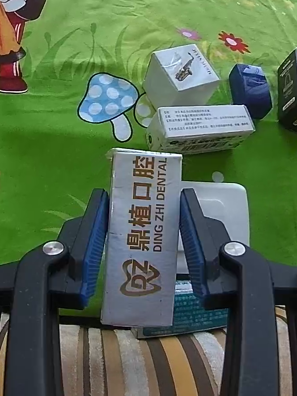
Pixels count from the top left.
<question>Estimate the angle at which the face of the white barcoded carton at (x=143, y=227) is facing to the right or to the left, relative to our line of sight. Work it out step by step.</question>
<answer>Normal (right, down, forward): [0.10, -0.09, -0.99]
Result: to the right by 5 deg</answer>
